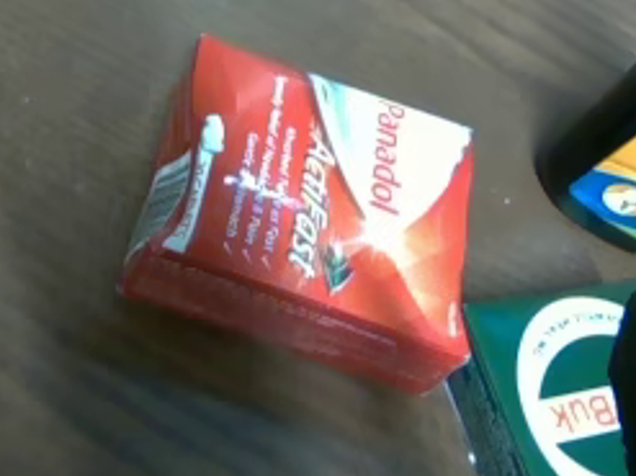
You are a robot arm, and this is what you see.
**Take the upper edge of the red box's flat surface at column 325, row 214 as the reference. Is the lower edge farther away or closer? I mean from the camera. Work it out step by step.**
Normal (right, down, forward): [0.42, -0.37, -0.83]
Result: closer

